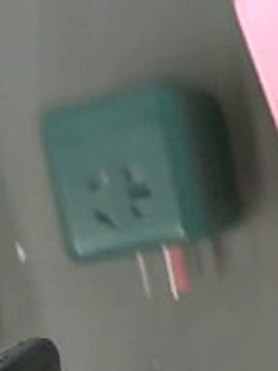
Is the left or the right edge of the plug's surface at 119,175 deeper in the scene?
the left edge

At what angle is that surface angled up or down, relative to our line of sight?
1° down

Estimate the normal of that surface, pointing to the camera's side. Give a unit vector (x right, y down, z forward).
[-0.29, 0.03, -0.96]

